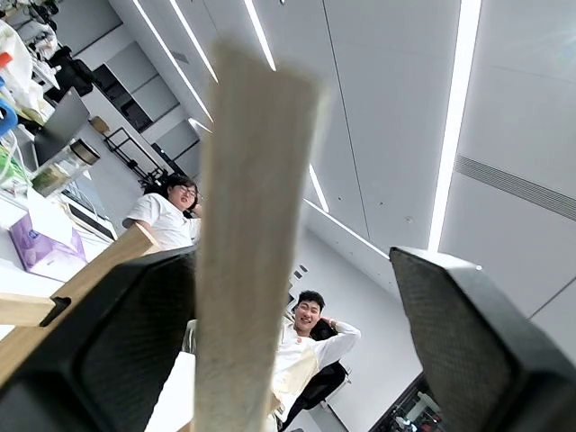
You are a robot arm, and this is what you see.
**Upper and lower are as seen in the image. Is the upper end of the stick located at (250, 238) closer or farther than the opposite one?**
Closer.

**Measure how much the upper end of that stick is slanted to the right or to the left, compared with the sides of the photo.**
Right by 6 degrees.

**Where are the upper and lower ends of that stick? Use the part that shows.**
(270, 53) and (229, 431)

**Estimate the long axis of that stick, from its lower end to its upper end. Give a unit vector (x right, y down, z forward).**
(0.14, -0.96, -0.24)

